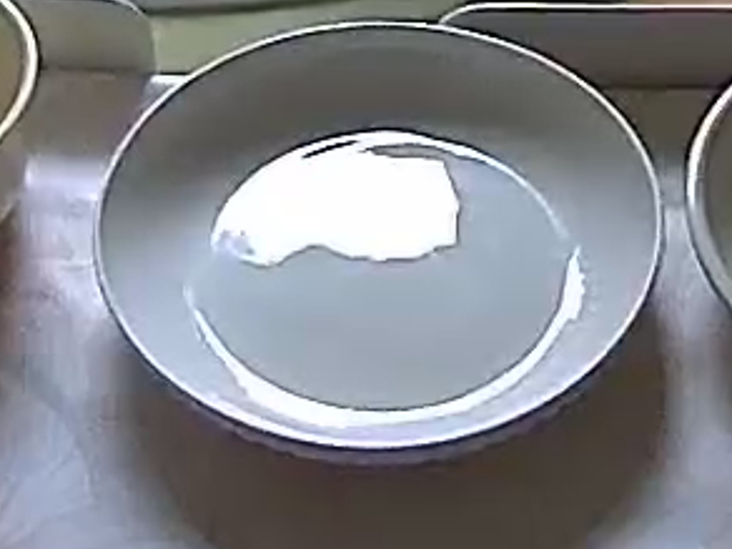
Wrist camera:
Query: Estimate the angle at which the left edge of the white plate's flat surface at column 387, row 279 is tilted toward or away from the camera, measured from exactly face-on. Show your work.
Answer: Normal (right, down, forward): x=-0.06, y=-0.62, z=-0.78
Result: 4 degrees away from the camera
